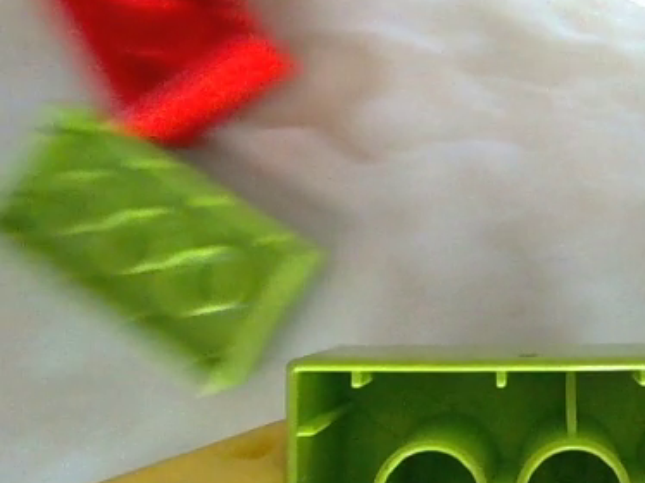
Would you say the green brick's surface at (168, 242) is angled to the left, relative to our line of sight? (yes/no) Yes.
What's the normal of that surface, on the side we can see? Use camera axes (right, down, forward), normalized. (-0.39, -0.13, -0.91)
